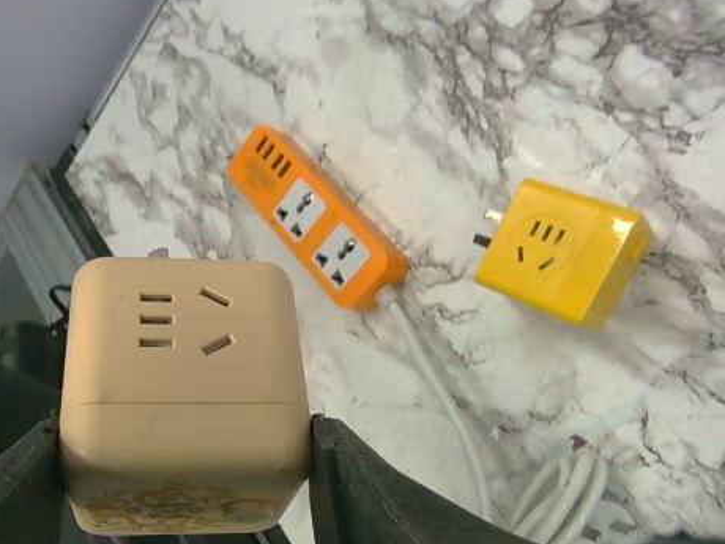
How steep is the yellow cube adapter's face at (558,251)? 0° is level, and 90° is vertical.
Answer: 0°.
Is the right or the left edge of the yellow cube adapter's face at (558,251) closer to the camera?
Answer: The right edge.
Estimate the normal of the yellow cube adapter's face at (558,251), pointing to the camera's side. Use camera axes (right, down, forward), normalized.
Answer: [-0.46, -0.13, -0.88]
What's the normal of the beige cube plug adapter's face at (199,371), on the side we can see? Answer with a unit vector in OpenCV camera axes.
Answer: [0.27, -0.57, -0.78]
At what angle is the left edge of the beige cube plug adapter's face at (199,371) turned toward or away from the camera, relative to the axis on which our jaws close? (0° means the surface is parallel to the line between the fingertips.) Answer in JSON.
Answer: {"direction": "toward", "degrees": 6}
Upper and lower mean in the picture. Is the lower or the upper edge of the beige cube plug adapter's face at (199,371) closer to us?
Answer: The lower edge.
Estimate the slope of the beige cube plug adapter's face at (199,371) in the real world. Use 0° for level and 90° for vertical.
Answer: 51°.
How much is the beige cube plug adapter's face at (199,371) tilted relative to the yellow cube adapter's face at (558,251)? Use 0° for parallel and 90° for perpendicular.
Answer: 50°.
